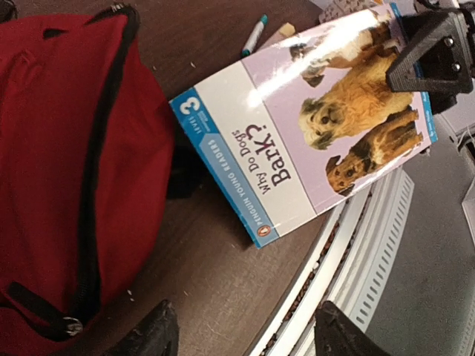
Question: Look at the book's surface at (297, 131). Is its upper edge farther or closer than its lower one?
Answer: closer

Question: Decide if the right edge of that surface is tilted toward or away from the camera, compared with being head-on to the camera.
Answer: away from the camera

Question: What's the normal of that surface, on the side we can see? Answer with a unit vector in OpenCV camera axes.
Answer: [0.12, 0.33, -0.94]

